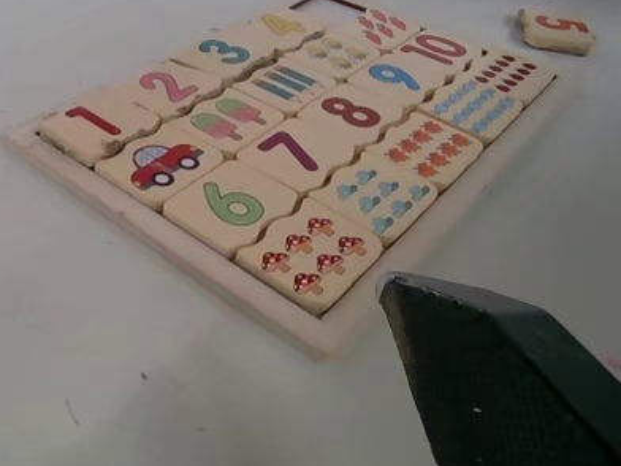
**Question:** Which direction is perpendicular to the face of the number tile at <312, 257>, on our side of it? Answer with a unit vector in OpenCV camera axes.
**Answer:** [0.26, -0.71, -0.65]

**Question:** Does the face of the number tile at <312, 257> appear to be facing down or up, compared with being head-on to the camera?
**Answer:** Up.

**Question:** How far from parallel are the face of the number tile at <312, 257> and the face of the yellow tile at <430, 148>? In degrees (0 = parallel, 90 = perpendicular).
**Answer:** 1°.

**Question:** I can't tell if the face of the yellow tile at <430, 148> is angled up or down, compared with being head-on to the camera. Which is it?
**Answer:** Up.

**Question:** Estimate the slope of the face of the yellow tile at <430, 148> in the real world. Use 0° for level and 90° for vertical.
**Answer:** 0°.

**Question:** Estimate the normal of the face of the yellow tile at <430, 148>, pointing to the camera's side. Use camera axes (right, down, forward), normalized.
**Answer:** [0.24, -0.72, -0.65]

